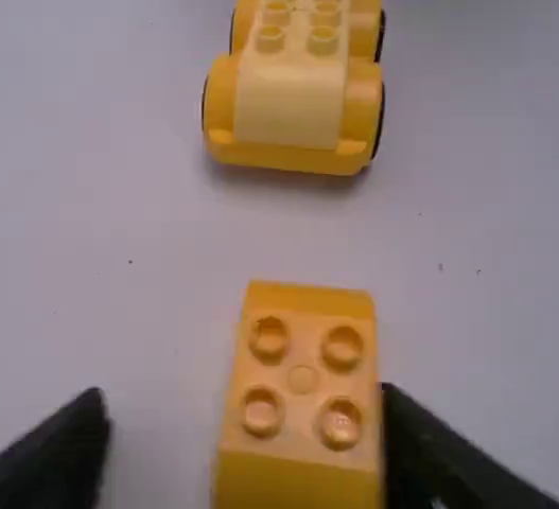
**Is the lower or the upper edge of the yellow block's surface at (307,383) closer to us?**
lower

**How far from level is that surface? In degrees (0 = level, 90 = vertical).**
1 degree

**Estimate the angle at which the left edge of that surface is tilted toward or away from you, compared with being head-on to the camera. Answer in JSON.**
{"direction": "toward", "degrees": 5}

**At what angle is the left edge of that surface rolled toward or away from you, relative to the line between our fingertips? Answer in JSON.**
{"direction": "away", "degrees": 3}

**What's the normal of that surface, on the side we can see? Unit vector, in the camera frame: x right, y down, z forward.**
[0.02, -0.58, -0.81]

